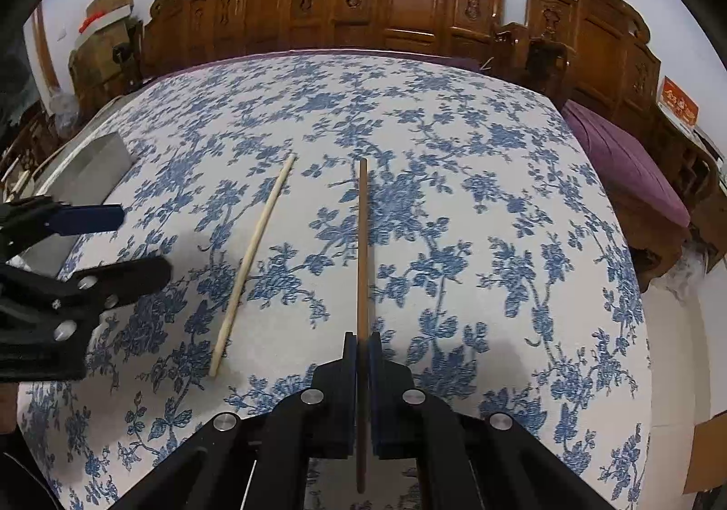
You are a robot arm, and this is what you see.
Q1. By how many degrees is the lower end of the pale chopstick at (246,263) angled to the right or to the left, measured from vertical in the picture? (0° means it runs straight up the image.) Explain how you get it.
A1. Ends: lower (213,377); upper (293,153)
Result: 20° left

